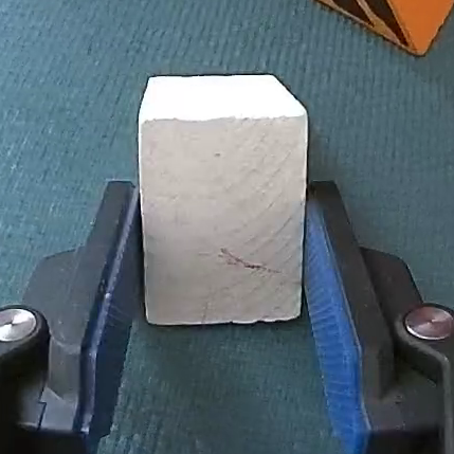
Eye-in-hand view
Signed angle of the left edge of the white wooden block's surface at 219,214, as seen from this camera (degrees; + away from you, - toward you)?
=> -3
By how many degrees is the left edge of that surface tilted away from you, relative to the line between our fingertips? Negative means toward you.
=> -3
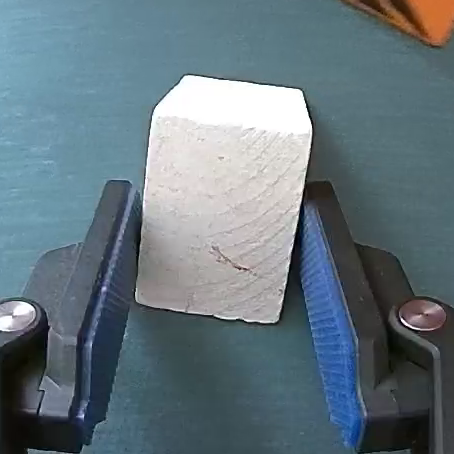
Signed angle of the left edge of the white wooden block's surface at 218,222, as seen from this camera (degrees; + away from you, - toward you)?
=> 6
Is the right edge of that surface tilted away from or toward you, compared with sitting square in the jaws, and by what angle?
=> 6° toward.
